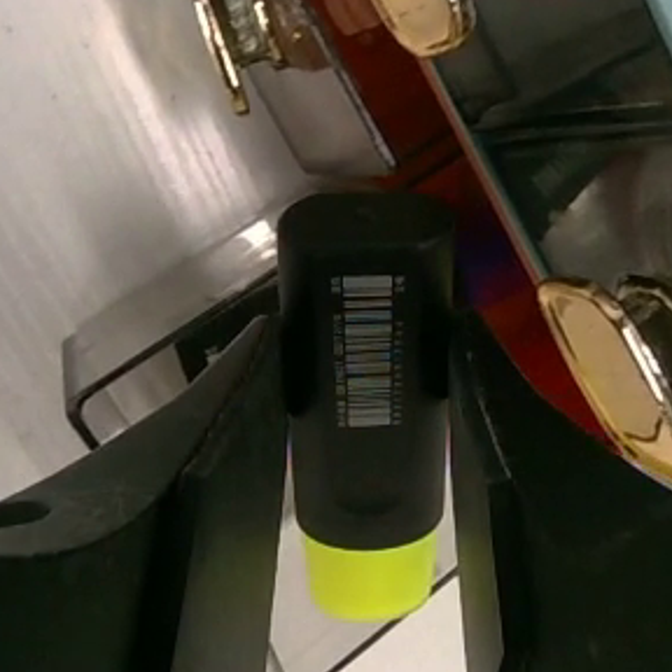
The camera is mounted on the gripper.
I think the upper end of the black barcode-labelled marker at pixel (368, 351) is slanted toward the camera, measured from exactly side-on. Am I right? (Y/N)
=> Y
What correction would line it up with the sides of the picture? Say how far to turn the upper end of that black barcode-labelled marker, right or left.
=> Turn it 1 degree right
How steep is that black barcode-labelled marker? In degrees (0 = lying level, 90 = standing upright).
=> 25 degrees
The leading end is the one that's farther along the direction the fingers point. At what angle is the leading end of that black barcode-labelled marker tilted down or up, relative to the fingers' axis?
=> 69 degrees up
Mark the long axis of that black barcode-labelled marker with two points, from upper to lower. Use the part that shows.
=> (366, 276) and (369, 427)
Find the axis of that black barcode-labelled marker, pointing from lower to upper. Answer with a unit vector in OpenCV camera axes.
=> x=-0.03, y=-0.80, z=-0.59
